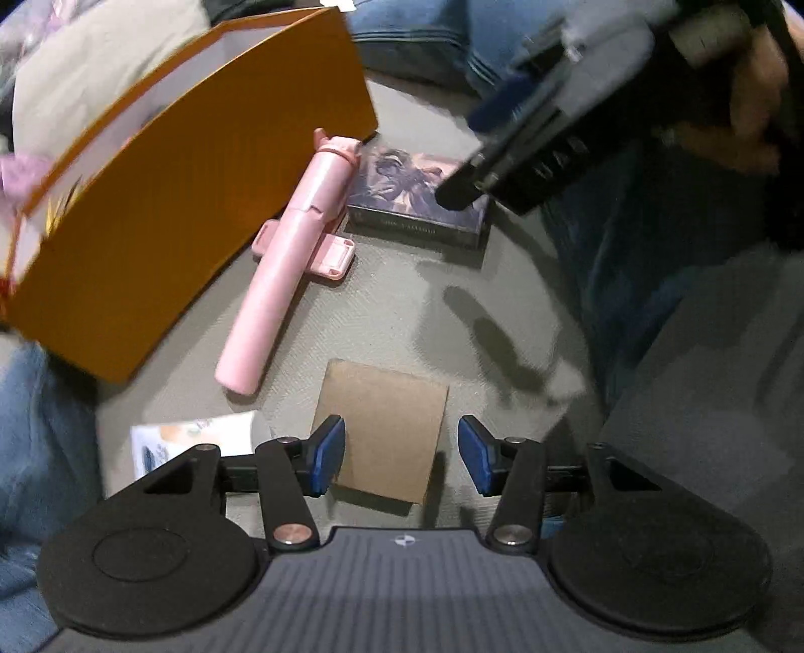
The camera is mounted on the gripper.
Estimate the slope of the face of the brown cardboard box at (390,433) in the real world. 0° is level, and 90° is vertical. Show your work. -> Normal (right, down, forward): x=-0.15, y=-0.29, z=-0.95
Up: x=-0.17, y=-0.39, z=-0.90
Result: 7 degrees.
